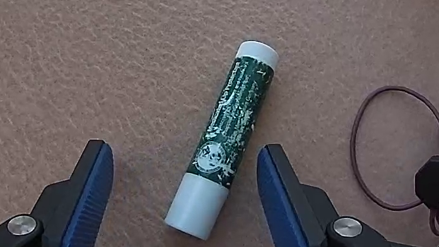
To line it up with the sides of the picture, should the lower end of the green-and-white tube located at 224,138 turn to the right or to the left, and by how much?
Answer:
turn it 22 degrees right
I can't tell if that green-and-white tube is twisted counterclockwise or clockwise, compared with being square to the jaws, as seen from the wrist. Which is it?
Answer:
CW
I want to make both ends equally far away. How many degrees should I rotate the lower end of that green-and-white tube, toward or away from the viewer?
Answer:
turn it 13 degrees away from the viewer
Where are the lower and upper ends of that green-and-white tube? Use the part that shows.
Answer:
185,232 and 260,43
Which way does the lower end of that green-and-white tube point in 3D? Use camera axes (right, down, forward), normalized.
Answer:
(-0.36, 0.90, -0.25)
